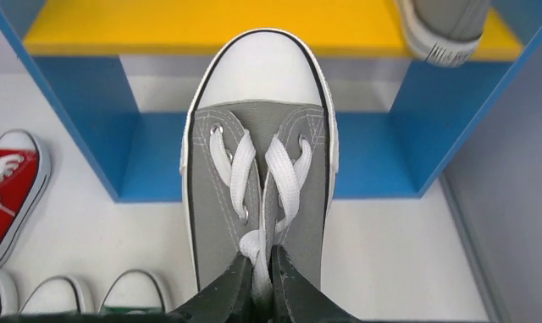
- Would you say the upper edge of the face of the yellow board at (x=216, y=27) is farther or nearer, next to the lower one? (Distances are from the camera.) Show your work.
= Normal (right, down, forward): (0.05, -0.64, -0.76)
Result: farther
